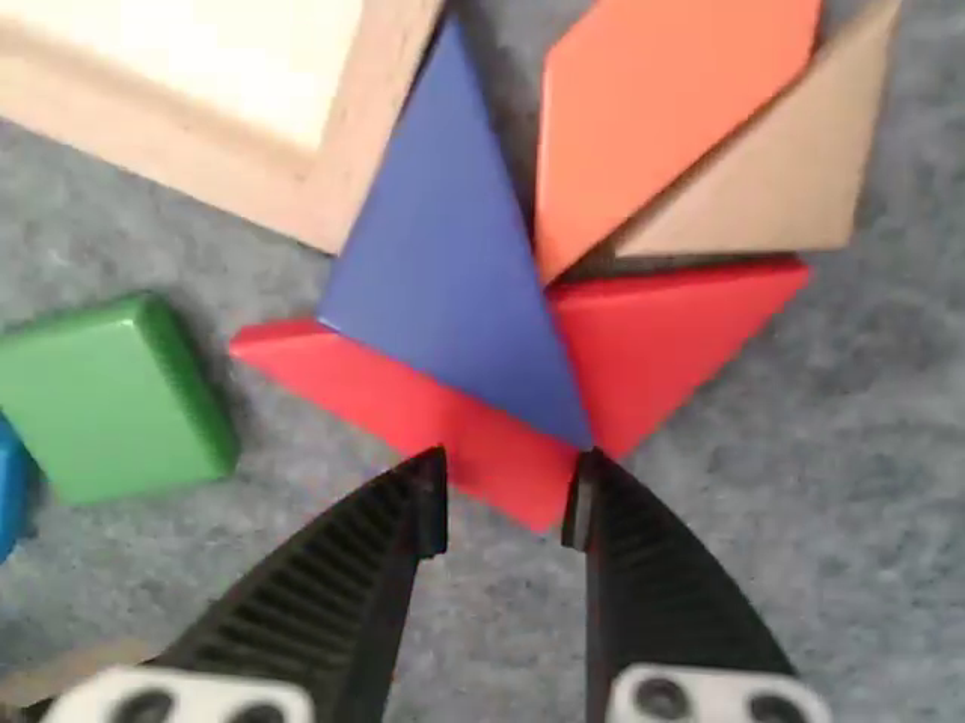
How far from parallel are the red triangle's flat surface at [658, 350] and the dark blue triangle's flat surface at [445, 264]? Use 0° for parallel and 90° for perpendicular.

5°.

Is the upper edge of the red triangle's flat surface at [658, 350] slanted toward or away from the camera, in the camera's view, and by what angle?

33° toward.

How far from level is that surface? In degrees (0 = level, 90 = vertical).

4°.

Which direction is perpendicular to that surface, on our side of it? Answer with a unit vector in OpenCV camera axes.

(-0.04, 0.55, -0.84)

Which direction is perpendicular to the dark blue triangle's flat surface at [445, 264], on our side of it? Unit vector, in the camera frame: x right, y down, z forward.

(-0.04, 0.46, -0.88)

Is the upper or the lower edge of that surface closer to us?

Upper.

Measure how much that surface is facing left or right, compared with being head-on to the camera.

5° left.

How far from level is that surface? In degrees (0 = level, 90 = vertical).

1°.

